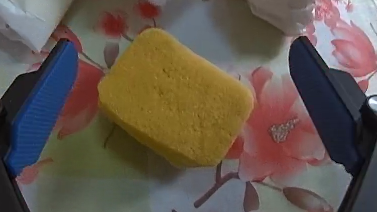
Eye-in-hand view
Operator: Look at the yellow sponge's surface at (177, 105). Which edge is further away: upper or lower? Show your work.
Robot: Normal (right, down, forward): [0.23, -0.20, -0.95]
Result: Upper.
